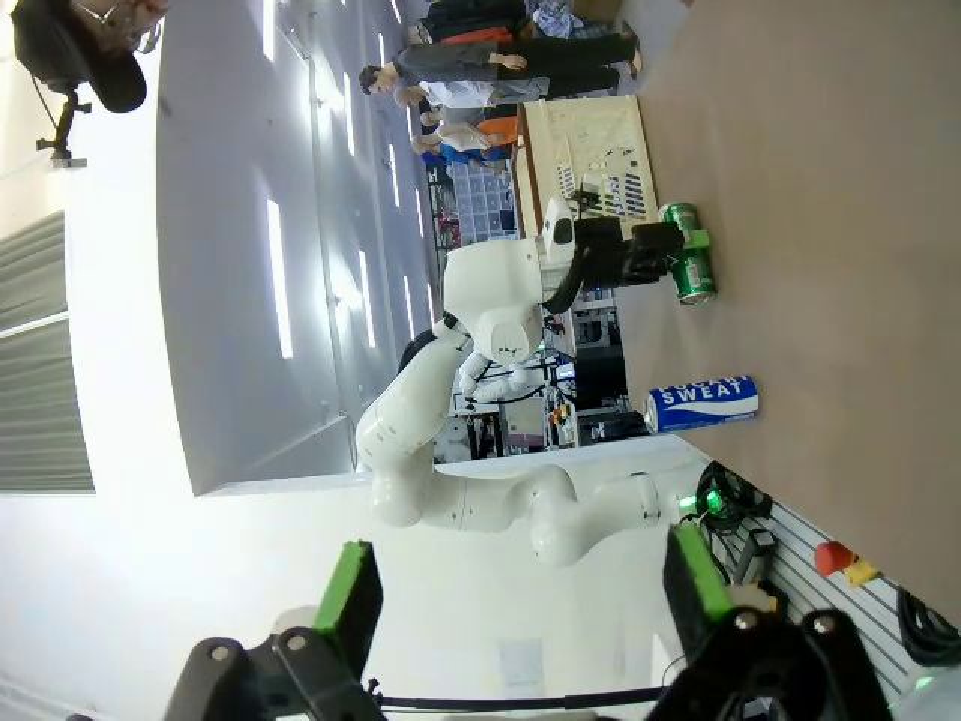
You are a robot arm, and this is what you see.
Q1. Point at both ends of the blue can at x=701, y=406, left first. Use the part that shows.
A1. x=644, y=417 and x=757, y=394

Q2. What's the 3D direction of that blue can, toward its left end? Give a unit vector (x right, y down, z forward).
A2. [-0.97, 0.19, 0.15]

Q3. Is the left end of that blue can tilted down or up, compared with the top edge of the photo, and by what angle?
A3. Down by 12 deg

